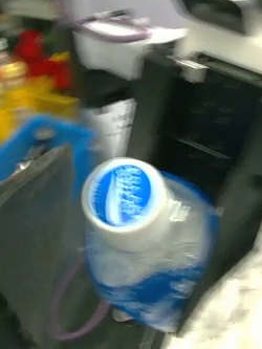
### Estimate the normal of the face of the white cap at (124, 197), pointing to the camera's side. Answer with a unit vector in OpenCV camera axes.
x=-0.23, y=-0.33, z=-0.92

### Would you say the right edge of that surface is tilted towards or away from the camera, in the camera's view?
towards

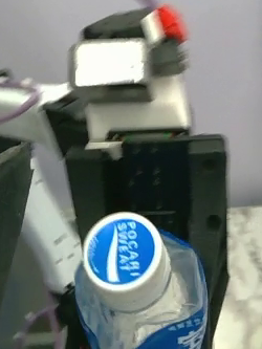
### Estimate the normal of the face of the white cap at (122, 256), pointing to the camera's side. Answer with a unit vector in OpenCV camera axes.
x=-0.16, y=-0.43, z=-0.89

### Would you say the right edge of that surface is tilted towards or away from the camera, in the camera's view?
towards

